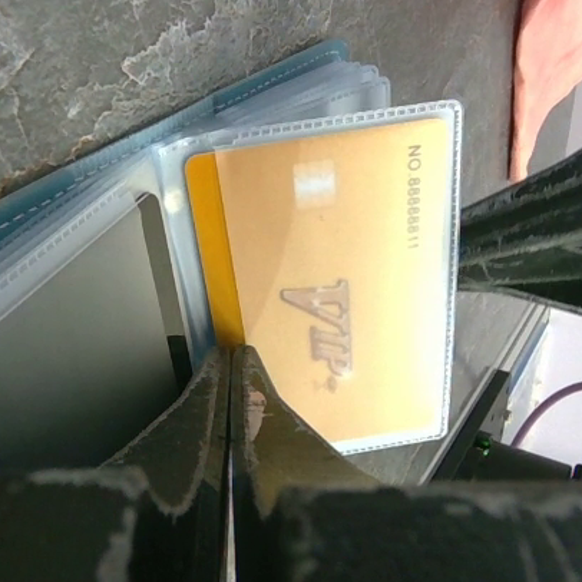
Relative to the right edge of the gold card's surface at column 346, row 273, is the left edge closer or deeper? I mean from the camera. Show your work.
Normal (right, down, forward): [0.13, 0.51, -0.85]
Result: Closer
